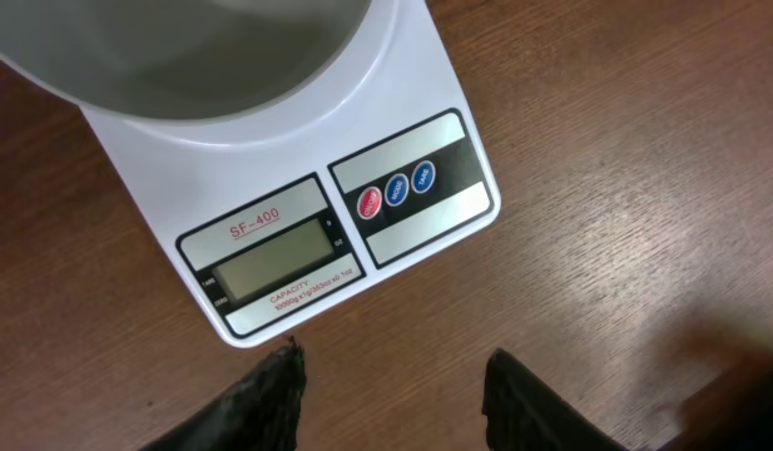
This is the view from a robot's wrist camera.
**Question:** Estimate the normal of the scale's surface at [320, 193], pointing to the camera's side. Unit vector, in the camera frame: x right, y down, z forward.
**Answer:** (0.20, 0.17, -0.96)

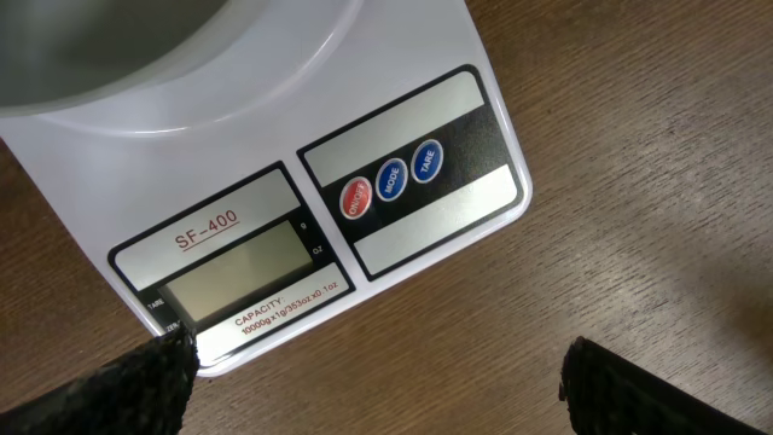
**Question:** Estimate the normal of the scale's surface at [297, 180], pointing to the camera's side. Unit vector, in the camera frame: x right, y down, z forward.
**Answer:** (0.15, 0.26, -0.95)

